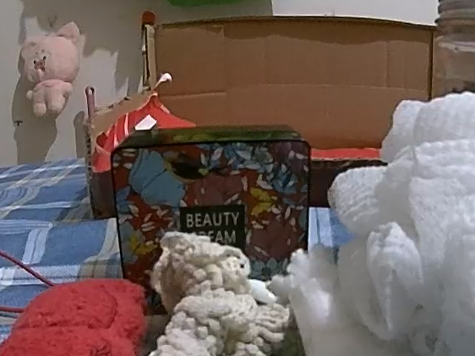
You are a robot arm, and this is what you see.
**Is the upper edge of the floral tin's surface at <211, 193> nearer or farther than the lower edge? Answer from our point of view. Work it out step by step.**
Normal (right, down, forward): (0.03, 0.22, -0.98)
Result: nearer

